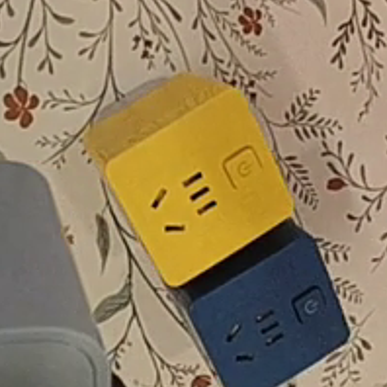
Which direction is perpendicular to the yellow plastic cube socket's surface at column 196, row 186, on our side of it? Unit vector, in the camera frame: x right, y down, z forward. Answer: x=0.29, y=0.26, z=-0.92
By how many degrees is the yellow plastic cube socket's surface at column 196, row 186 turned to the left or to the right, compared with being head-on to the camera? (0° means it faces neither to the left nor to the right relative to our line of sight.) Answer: 18 deg right
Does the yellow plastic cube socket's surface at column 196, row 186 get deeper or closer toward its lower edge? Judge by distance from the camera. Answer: Deeper
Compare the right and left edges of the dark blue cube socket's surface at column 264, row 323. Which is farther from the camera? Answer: Right
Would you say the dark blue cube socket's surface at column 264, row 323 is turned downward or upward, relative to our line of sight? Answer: Down
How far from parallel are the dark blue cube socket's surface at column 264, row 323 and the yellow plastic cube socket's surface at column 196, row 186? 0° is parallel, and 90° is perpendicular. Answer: 1 deg
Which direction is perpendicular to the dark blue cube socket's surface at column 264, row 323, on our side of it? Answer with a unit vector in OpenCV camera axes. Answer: x=0.29, y=0.24, z=-0.93
